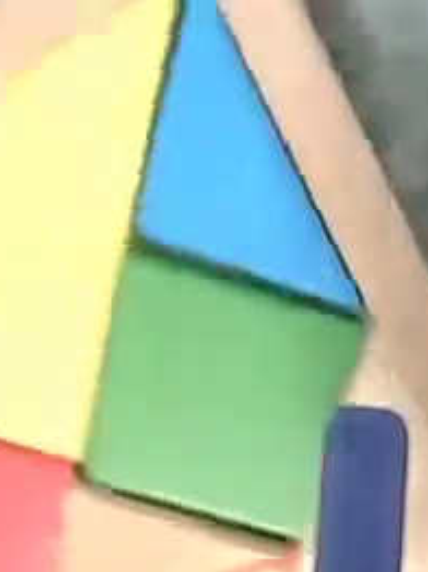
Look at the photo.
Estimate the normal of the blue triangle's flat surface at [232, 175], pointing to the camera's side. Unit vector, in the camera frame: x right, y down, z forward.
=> [-0.22, 0.12, -0.97]
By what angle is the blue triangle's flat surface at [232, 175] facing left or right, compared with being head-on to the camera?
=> 12° left
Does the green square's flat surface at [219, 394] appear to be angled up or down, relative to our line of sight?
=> down
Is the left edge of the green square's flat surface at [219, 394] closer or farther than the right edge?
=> farther
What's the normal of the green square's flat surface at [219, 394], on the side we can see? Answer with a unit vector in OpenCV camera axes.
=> [-0.22, 0.16, -0.96]
